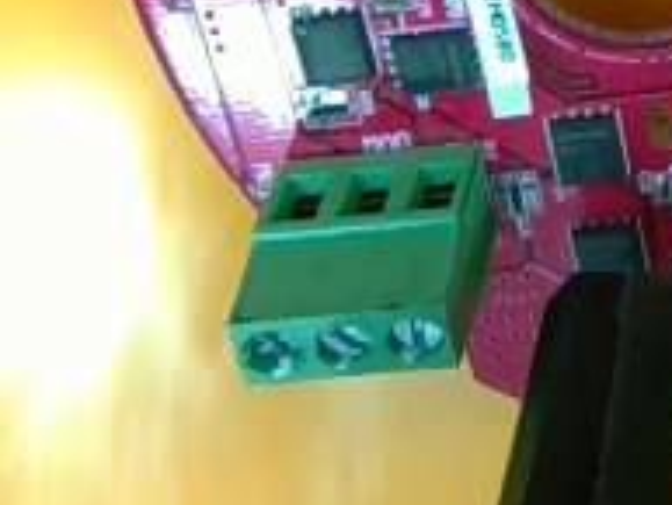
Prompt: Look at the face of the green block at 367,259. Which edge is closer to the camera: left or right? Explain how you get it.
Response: Normal (right, down, forward): (-0.25, -0.58, -0.77)
Result: the right edge

